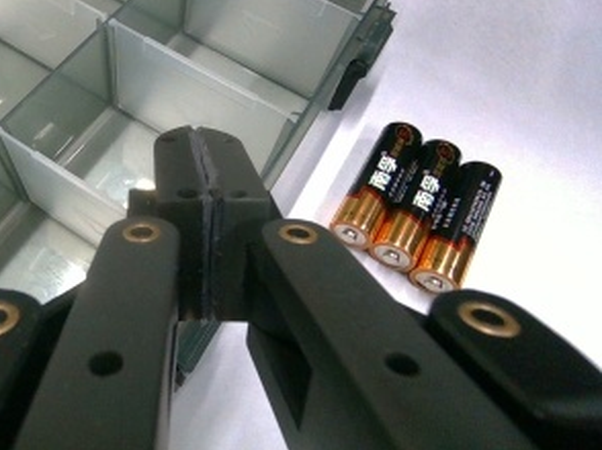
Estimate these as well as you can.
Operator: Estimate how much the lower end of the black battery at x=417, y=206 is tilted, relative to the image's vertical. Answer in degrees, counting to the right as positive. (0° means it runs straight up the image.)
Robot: -26
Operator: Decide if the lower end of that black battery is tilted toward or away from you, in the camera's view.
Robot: Toward me.
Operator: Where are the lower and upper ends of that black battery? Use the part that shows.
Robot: x=387, y=266 and x=448, y=142
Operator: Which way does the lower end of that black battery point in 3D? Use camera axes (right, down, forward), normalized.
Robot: (-0.45, 0.77, -0.45)
